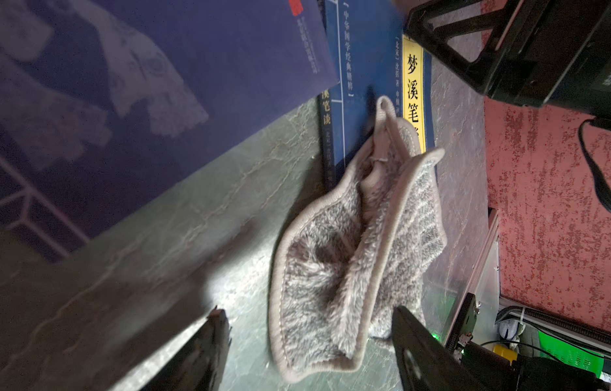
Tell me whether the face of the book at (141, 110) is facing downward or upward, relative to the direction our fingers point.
upward
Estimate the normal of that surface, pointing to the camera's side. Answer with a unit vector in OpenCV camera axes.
x=0.60, y=0.12, z=-0.79
